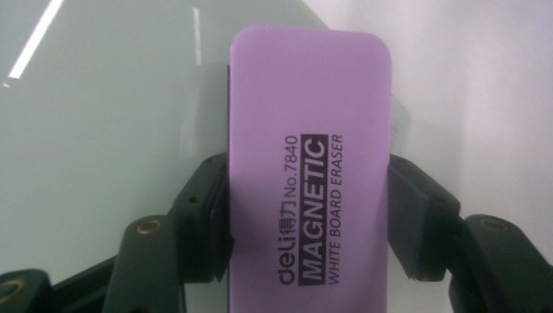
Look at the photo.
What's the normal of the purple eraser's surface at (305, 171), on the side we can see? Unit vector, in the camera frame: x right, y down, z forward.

[0.07, -0.04, -1.00]

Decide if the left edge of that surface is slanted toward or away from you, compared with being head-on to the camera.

Toward me.

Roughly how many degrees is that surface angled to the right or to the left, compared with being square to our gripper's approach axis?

To the right by 5 degrees.

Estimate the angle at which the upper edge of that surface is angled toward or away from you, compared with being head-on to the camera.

0 degrees.

